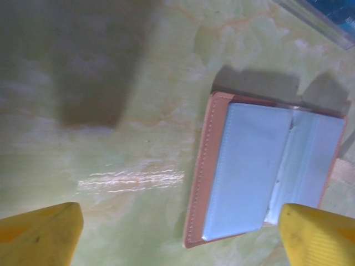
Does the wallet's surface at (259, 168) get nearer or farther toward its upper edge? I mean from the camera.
Nearer.
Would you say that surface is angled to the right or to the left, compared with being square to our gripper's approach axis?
To the right.
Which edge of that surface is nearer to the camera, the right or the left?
The left edge.
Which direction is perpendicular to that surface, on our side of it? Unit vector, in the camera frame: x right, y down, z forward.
(0.42, 0.24, -0.87)
